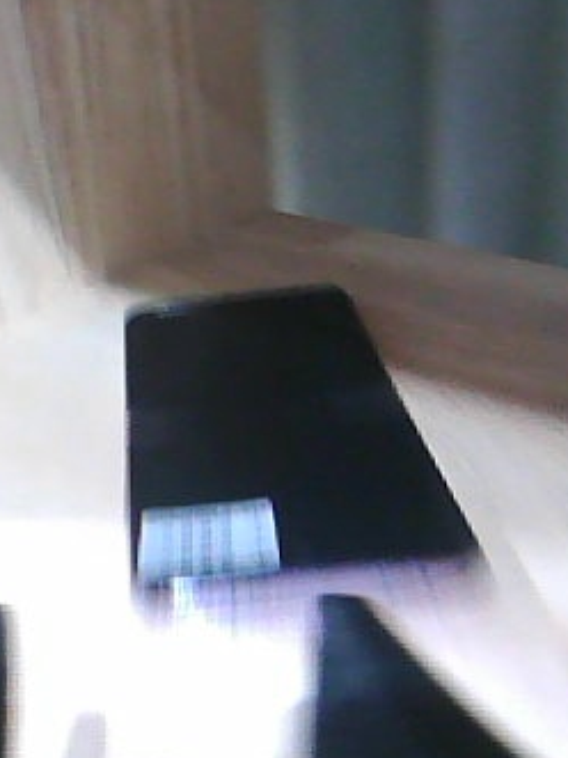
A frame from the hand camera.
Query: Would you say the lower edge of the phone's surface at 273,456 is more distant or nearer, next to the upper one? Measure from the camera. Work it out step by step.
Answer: Normal (right, down, forward): [-0.06, -0.89, -0.46]
Result: nearer
